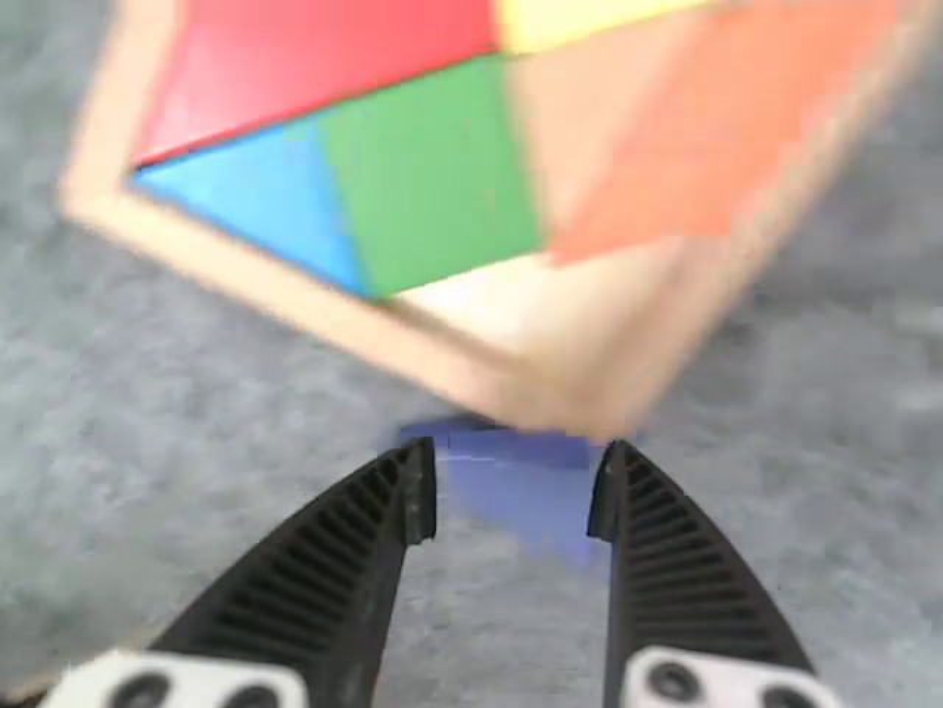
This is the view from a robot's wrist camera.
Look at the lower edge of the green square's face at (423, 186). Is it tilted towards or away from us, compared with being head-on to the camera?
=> away
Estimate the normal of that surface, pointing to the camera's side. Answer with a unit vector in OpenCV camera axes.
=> (0.03, 0.41, -0.91)
